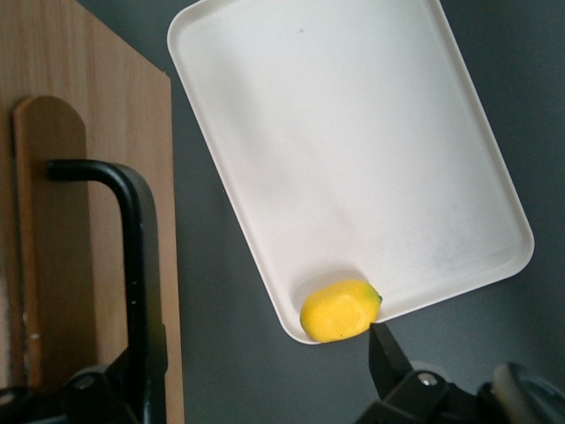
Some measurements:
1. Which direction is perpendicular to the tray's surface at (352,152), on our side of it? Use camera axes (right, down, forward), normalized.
[-0.13, 0.07, -0.99]
